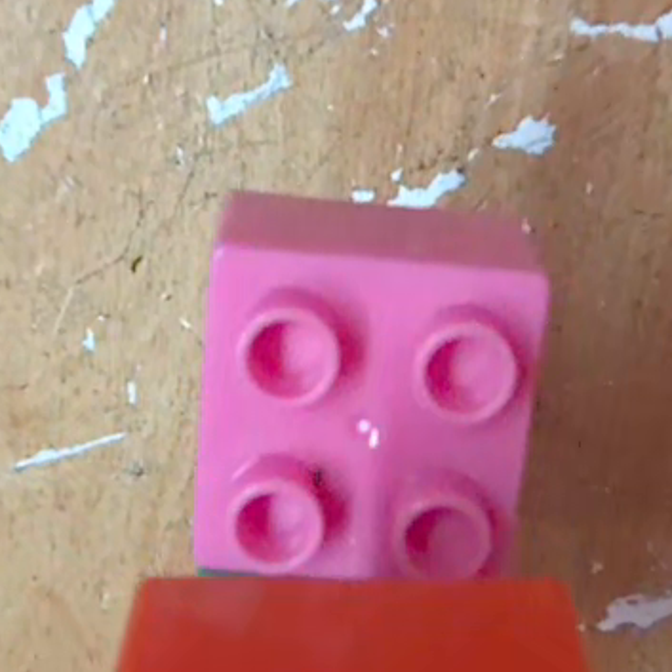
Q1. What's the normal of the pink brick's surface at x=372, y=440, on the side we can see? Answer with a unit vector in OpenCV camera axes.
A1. [0.02, 0.19, -0.98]

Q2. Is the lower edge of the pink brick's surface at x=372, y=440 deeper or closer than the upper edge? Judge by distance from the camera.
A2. deeper

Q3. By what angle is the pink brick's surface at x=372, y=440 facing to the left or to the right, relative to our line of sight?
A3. 3° right

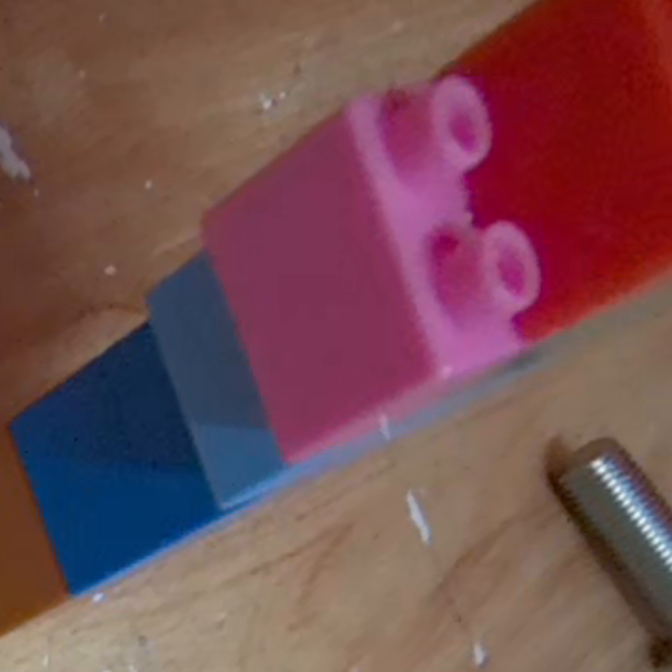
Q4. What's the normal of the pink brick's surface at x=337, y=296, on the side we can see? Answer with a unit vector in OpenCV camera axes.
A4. [-0.57, 0.19, -0.80]

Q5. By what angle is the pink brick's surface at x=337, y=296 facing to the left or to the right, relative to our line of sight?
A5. 36° left

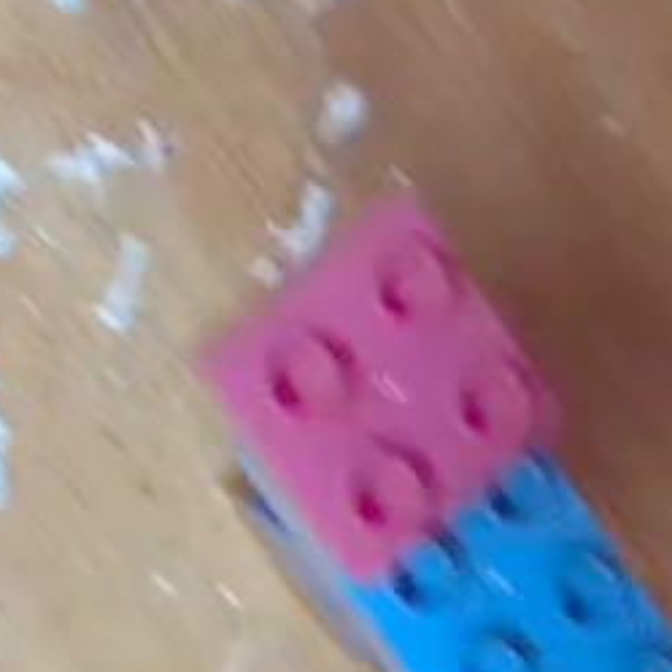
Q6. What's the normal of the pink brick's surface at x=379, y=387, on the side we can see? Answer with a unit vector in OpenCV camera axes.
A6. [0.22, 0.14, -0.97]

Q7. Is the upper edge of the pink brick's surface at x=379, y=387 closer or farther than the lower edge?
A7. closer

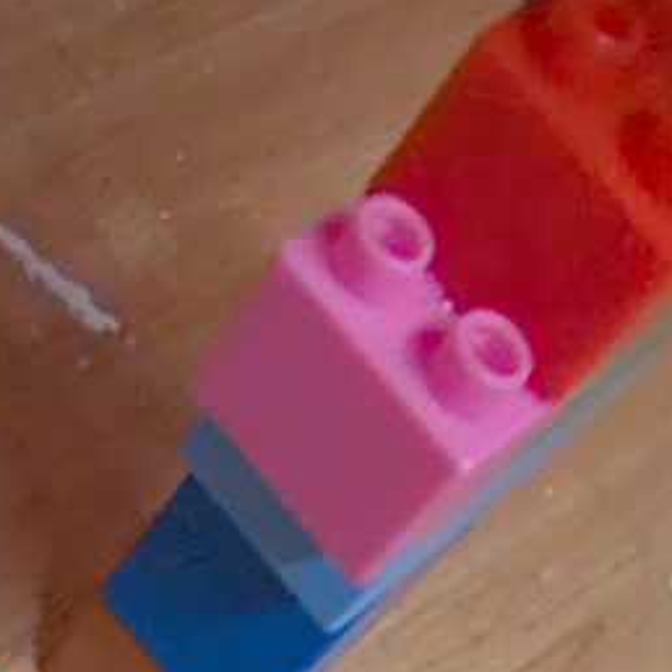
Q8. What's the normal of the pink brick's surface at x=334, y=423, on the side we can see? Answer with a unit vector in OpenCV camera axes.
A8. [-0.46, 0.31, -0.83]

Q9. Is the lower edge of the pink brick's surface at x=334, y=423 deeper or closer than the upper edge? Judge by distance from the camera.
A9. deeper

